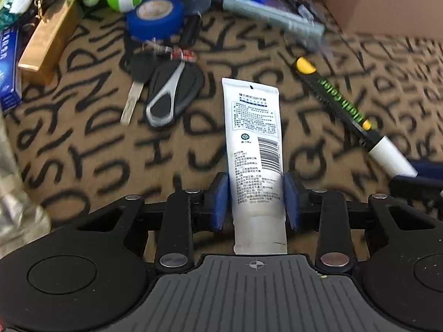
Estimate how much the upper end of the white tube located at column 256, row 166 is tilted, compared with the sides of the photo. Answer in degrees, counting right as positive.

-3

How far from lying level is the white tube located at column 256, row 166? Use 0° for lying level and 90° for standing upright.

11°

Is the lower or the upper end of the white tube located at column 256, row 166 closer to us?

Lower

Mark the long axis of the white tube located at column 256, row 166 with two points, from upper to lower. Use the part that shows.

column 251, row 76 and column 261, row 256

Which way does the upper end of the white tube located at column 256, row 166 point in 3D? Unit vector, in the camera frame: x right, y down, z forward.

(-0.01, -0.97, 0.25)

